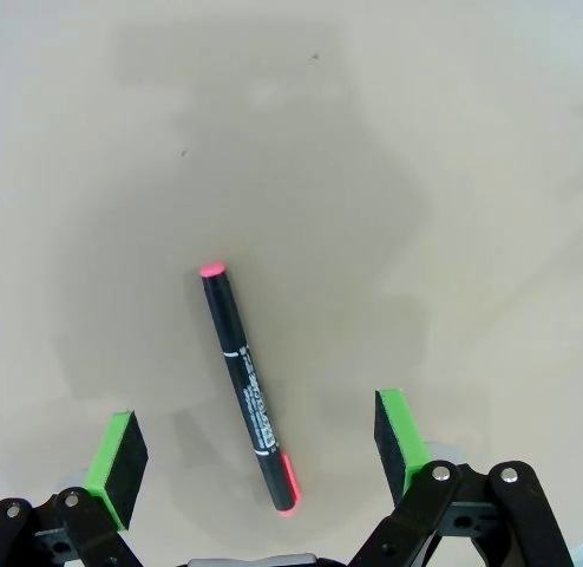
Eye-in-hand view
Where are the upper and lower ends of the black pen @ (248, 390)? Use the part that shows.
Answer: (207, 265) and (291, 514)
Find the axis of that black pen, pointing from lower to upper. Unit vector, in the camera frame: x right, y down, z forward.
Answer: (-0.23, -0.90, -0.36)
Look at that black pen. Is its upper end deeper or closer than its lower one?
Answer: closer
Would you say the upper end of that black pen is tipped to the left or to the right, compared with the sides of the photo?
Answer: left
